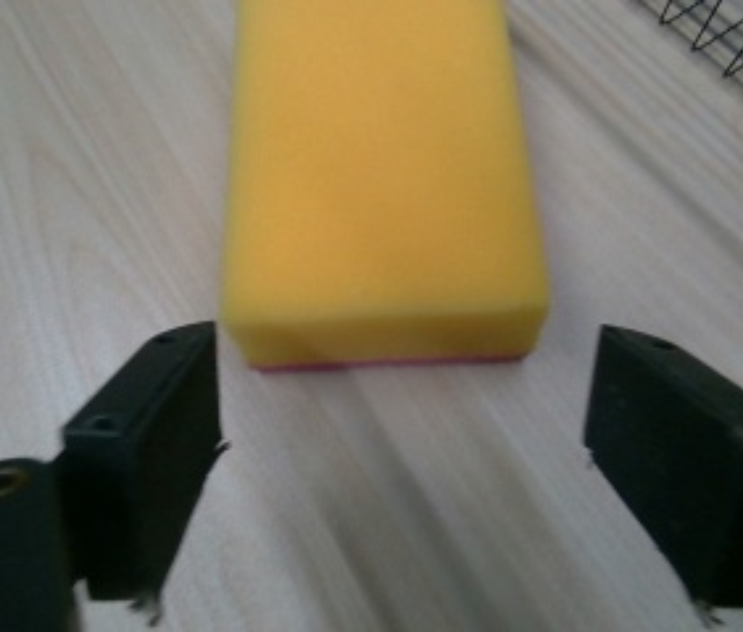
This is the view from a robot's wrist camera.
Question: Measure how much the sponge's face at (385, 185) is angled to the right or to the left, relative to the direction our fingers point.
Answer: 8° left.

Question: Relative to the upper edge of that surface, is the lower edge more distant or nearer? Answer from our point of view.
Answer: Nearer.

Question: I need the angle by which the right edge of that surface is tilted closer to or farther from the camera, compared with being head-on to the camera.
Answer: 3° closer.

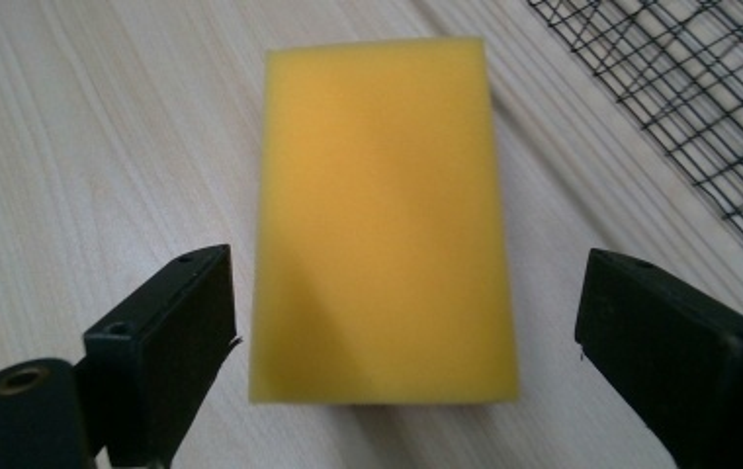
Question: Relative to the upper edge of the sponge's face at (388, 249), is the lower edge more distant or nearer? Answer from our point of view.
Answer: Nearer.

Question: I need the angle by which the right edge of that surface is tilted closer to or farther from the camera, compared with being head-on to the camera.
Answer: 2° closer.

